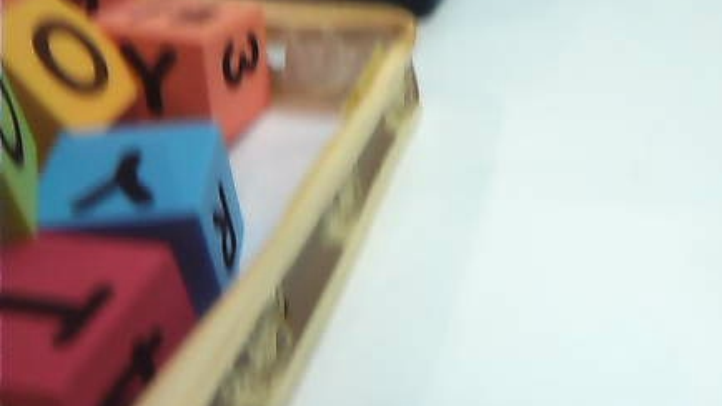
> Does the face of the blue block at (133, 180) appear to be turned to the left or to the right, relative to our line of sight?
to the left
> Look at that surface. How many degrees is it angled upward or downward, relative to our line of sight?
upward by 54°
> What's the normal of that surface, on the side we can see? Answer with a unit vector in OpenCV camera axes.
[-0.08, -0.76, -0.64]
